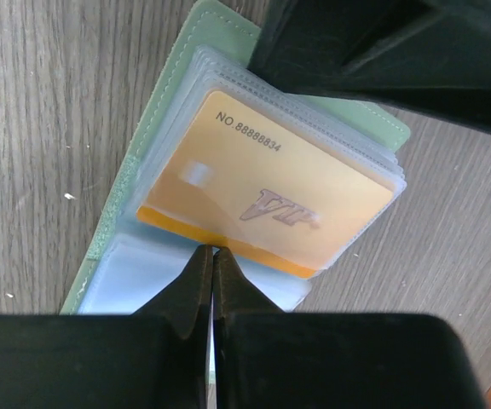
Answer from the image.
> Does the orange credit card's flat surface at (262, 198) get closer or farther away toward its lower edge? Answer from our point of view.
farther away
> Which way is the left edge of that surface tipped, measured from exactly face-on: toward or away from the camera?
toward
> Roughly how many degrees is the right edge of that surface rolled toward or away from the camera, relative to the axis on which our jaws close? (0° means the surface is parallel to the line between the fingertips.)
7° away
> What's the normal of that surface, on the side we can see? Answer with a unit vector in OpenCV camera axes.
x=0.19, y=0.56, z=-0.81
